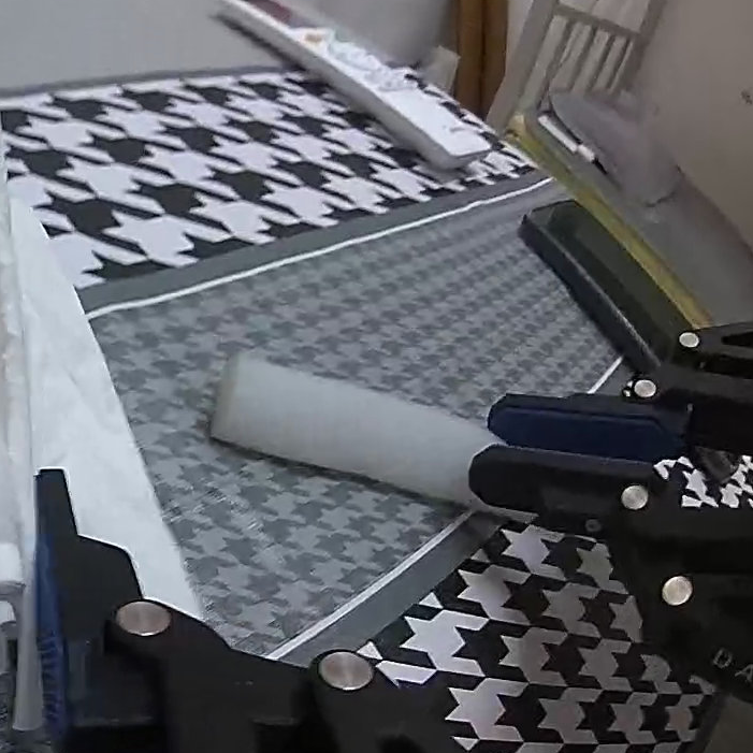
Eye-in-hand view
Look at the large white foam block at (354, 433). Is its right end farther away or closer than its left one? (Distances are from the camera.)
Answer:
Farther away.
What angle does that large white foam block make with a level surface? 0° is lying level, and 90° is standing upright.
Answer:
3°.
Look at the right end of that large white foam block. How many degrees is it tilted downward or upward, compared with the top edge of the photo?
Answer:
Down by 16°.
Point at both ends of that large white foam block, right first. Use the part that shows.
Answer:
(489, 472) and (218, 393)
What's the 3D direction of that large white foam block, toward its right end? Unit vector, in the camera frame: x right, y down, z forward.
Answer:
(0.91, 0.27, 0.32)
